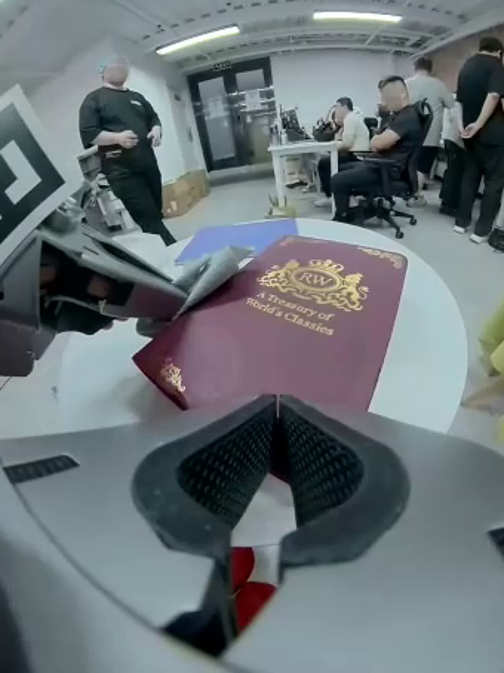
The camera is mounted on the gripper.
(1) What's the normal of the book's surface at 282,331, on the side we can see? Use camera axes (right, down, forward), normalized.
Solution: x=-0.17, y=-0.64, z=-0.75
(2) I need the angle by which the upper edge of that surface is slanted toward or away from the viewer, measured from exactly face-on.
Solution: 41° away from the viewer
